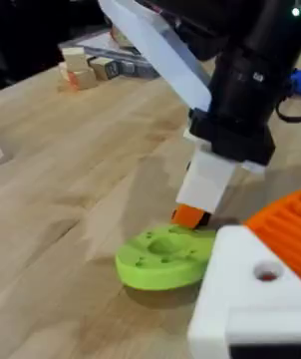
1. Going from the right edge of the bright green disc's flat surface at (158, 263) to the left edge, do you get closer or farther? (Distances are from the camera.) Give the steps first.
Normal (right, down, forward): (-0.09, -0.94, -0.33)
Result: Farther
